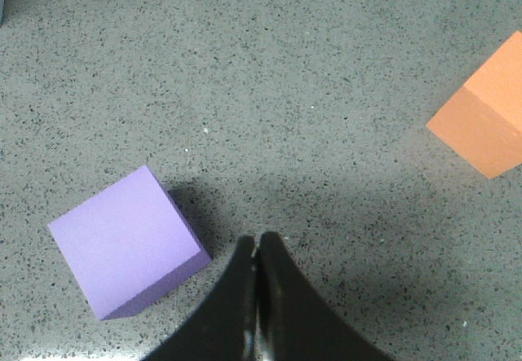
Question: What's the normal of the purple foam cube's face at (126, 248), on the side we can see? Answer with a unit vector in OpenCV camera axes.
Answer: x=0.03, y=-0.26, z=-0.96

